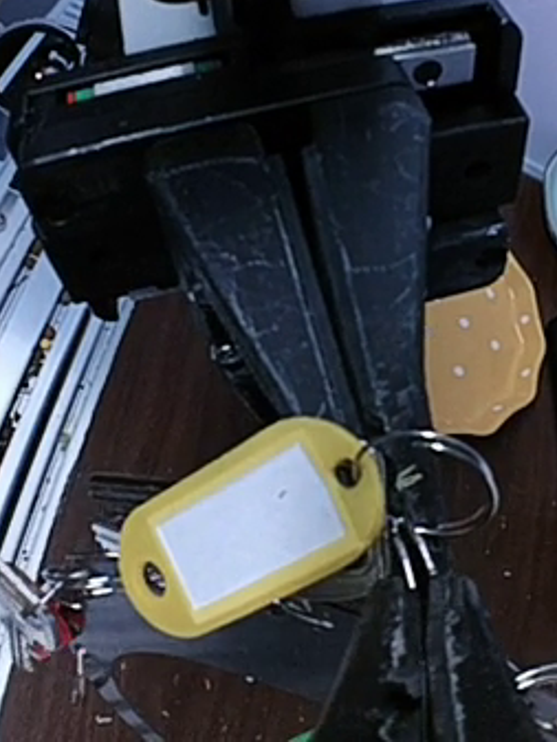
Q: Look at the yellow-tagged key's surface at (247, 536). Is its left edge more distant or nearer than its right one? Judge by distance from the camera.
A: More distant.
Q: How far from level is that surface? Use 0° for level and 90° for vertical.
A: 48 deg.
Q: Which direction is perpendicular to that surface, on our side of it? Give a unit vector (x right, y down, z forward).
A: (-0.36, 0.05, -0.93)
